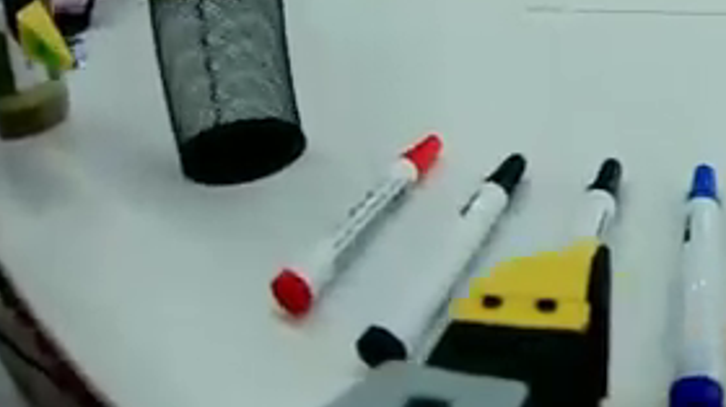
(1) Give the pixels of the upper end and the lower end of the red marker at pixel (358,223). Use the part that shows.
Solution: (438,138) and (282,308)
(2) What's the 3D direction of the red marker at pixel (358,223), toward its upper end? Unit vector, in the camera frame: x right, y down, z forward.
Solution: x=0.51, y=-0.51, z=0.69
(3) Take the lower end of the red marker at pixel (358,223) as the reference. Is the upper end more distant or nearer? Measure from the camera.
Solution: More distant
